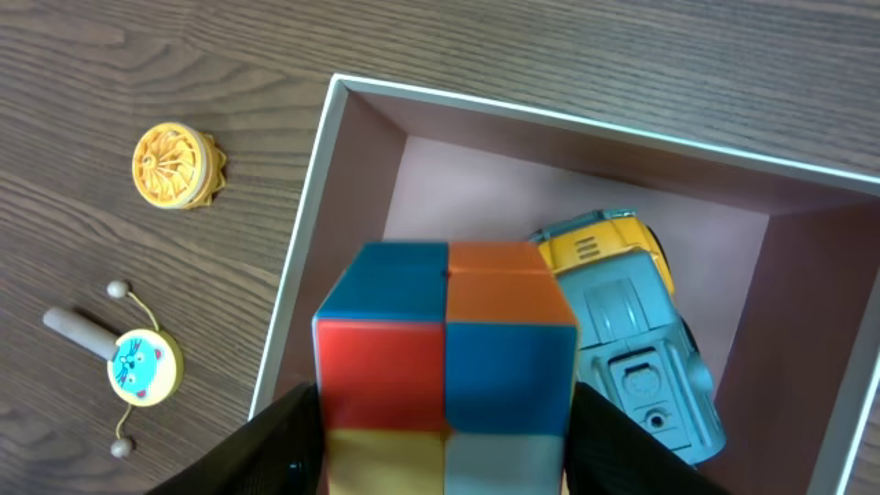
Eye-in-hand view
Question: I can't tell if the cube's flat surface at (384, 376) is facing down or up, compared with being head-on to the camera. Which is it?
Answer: down

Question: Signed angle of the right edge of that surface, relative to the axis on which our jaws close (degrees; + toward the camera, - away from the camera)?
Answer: 1

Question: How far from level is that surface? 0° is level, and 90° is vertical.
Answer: 22 deg

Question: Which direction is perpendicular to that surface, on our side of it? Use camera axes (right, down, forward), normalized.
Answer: (-0.01, 0.31, -0.95)

